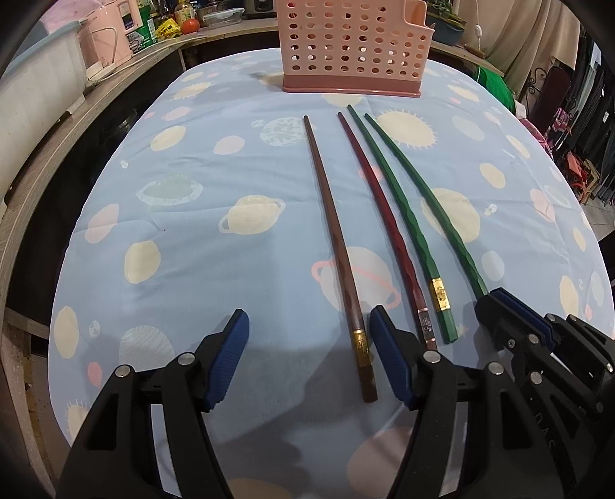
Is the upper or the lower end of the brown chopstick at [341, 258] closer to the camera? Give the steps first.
Ends: upper [304, 115]; lower [370, 402]
Axis, lower to upper (right, down, forward): x=-0.14, y=-0.87, z=0.47
Result: lower
